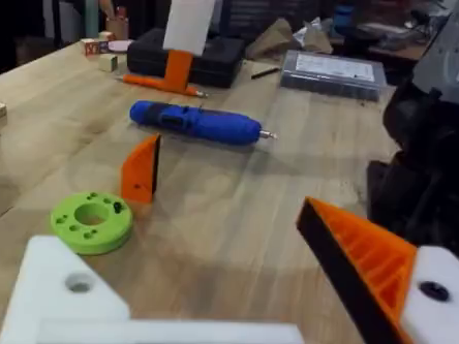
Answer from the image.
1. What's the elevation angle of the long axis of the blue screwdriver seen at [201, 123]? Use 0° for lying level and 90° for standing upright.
1°
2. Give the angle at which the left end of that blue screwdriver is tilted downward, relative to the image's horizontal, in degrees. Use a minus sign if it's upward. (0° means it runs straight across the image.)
-11
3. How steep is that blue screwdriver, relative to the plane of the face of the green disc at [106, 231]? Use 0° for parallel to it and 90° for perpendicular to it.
1°
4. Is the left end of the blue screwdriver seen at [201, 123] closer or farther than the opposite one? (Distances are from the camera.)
Farther
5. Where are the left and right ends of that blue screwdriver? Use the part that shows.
[130, 109] and [276, 138]
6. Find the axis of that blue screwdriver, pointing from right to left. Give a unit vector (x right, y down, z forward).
x=-0.97, y=-0.24, z=0.09
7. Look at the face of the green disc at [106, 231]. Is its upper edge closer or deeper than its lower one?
Deeper
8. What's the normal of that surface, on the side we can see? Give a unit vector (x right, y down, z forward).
x=0.16, y=-0.82, z=-0.55
